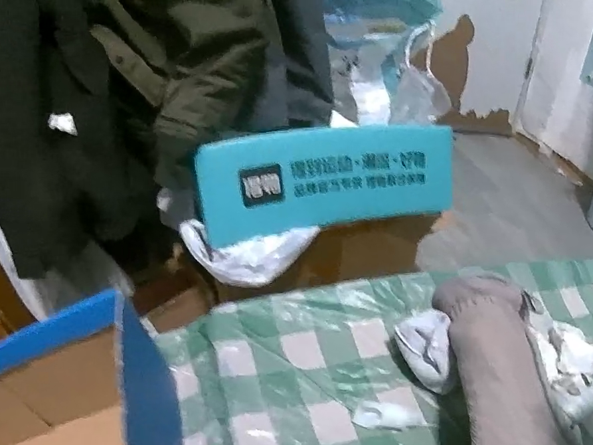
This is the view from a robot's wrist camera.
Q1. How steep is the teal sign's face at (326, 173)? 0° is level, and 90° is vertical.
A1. 71°

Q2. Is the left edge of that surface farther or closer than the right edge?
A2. closer

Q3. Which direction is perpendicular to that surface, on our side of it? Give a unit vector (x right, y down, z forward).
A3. (0.27, 0.22, -0.94)

